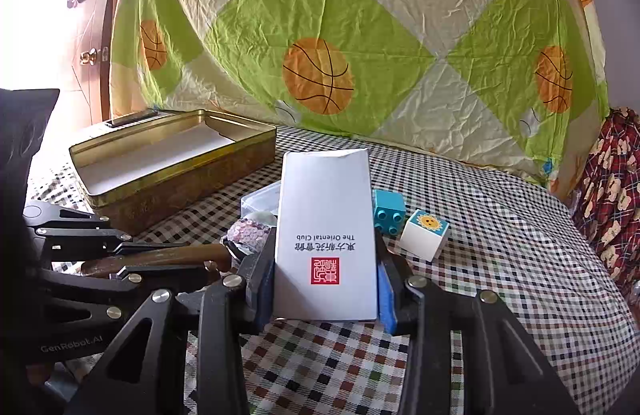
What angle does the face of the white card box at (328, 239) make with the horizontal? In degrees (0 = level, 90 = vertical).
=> 39°
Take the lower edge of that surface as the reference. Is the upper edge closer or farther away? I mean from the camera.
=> farther away
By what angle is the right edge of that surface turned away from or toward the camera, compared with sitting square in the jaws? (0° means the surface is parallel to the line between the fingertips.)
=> 6° toward the camera
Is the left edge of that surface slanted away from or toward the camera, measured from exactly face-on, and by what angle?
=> 5° away from the camera
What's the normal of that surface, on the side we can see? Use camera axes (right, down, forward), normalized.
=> [-0.11, -0.33, -0.94]
